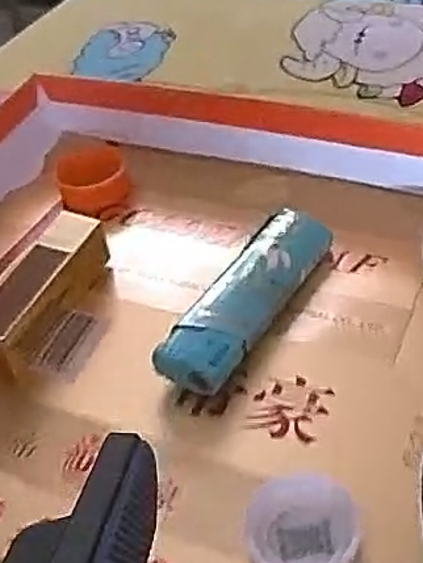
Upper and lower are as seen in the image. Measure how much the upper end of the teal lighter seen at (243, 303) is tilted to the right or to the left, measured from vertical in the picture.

right by 37°

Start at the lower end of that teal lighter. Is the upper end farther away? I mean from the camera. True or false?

true

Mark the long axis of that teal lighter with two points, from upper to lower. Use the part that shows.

(310, 215) and (176, 392)

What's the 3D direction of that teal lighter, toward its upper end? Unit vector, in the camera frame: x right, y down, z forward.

x=0.51, y=-0.62, z=0.59

